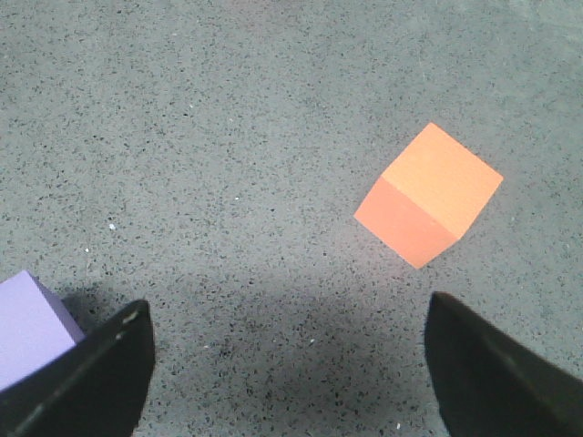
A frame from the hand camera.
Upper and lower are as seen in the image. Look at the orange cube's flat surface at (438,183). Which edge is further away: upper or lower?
upper
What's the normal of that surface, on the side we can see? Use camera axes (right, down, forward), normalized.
x=0.17, y=-0.40, z=-0.90
